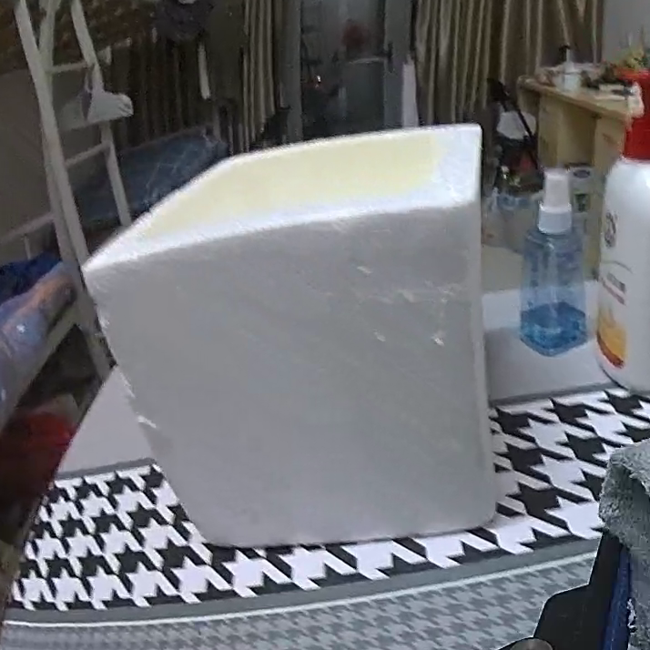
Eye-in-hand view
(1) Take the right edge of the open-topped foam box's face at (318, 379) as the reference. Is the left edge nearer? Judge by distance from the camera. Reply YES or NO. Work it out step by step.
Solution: Normal (right, down, forward): (-0.21, 0.48, -0.85)
Result: NO
